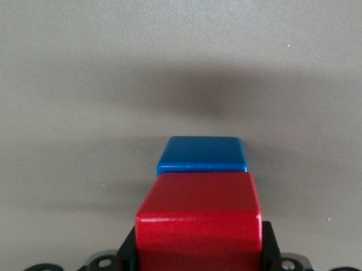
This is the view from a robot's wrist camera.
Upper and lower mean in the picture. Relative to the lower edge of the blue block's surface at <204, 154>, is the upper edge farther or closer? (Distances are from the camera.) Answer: Farther.
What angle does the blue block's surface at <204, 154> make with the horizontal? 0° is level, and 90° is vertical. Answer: 89 degrees.
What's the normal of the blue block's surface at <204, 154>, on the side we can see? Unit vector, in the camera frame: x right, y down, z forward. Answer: x=-0.01, y=-0.95, z=-0.32
